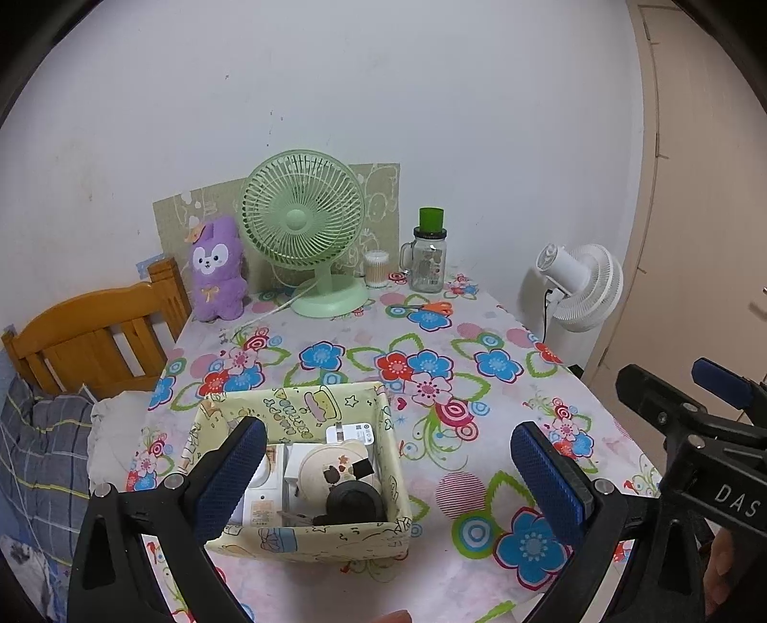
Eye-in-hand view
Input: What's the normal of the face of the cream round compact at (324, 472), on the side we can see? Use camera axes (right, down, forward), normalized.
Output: (0.10, -0.03, -0.99)
